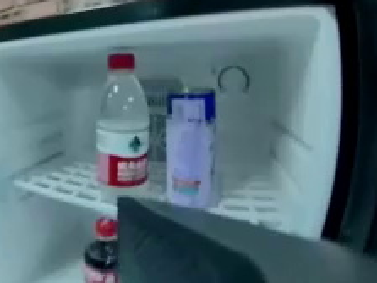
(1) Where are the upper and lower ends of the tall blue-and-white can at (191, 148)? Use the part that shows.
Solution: (190, 90) and (188, 207)
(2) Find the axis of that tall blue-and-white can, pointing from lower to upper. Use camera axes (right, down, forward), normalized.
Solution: (0.01, -0.97, -0.22)
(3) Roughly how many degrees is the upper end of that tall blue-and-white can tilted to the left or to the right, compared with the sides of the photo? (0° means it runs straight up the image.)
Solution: 1° right.
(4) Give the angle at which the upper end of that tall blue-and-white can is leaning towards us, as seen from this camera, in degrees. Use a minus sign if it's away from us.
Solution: 15
